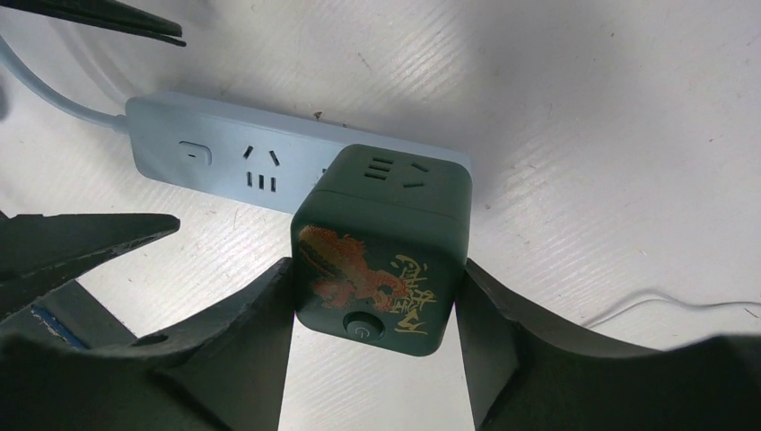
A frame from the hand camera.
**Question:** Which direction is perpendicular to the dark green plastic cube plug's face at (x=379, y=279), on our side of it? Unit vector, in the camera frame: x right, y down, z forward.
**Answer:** [-0.21, 0.44, -0.87]

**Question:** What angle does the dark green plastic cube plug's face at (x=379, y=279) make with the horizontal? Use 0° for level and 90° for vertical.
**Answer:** 4°

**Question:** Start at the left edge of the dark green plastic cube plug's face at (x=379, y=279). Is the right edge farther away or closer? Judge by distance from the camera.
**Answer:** Closer

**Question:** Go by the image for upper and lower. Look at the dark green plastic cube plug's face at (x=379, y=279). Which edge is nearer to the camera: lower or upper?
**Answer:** The upper edge

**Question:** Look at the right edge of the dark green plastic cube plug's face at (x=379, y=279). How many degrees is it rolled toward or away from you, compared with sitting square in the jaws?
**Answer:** Toward me by 12°

